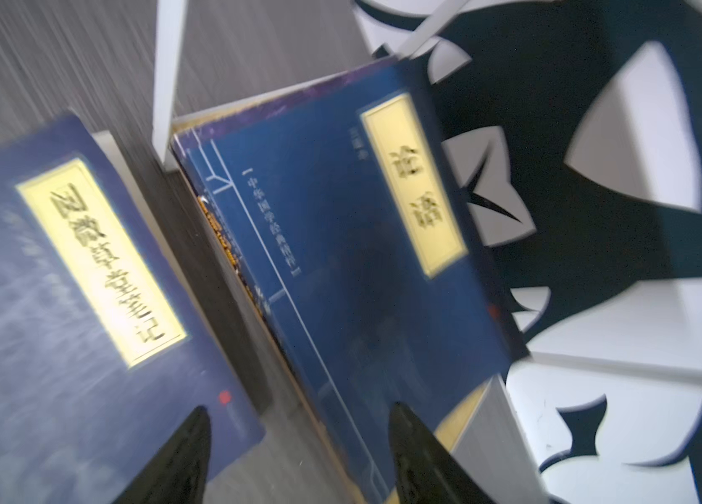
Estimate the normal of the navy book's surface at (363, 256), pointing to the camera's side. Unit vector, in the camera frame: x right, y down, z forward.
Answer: [0.52, -0.02, -0.85]
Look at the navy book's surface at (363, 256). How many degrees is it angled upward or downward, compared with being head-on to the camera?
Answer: 1 deg up
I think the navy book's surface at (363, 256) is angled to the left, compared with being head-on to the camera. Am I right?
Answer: No
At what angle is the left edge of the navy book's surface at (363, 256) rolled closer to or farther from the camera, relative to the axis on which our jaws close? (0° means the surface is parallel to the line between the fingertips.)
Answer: 21 deg closer
